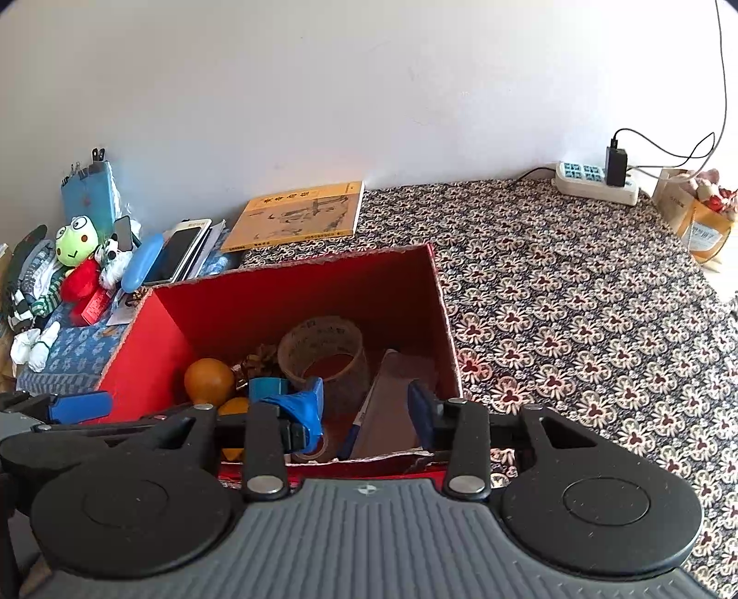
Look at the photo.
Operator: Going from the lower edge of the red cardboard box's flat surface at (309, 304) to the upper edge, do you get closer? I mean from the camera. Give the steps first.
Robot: Normal (right, down, forward): (-0.02, 0.64, -0.77)
Result: yes
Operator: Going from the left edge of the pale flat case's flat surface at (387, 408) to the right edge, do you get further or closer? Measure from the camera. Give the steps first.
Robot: Normal (right, down, forward): (-0.21, -0.69, -0.69)
Result: closer
